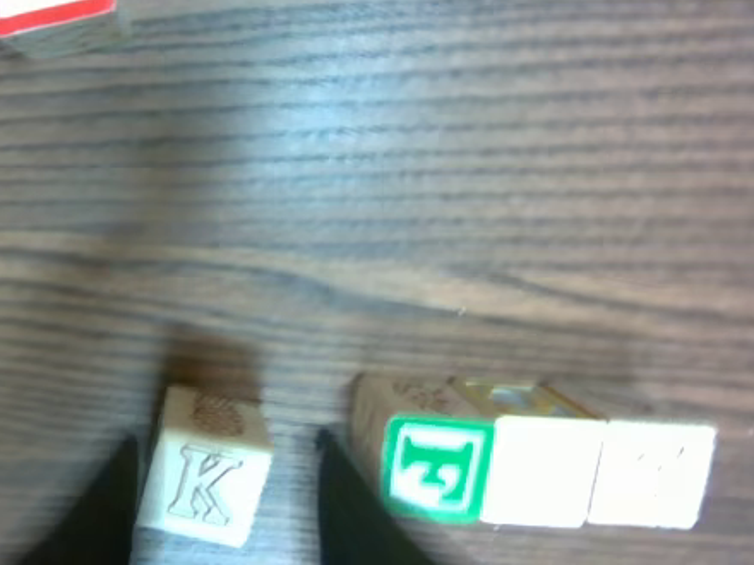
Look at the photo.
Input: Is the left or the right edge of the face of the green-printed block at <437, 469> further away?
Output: The right edge
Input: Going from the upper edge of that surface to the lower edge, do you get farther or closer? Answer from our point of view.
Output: Farther
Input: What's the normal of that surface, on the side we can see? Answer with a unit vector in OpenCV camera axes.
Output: (0.29, 0.19, -0.94)
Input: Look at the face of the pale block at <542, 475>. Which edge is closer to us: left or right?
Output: The left edge
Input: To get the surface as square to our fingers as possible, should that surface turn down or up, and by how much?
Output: Turn it 17° down
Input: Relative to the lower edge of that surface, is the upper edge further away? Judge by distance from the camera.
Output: No
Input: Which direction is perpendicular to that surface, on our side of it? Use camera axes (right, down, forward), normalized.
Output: (0.29, 0.19, -0.94)
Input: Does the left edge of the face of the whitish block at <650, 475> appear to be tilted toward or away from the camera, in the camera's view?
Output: Toward the camera
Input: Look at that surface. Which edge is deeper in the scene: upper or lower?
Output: The lower edge
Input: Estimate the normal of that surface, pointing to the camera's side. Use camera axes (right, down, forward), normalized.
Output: (0.27, 0.19, -0.94)
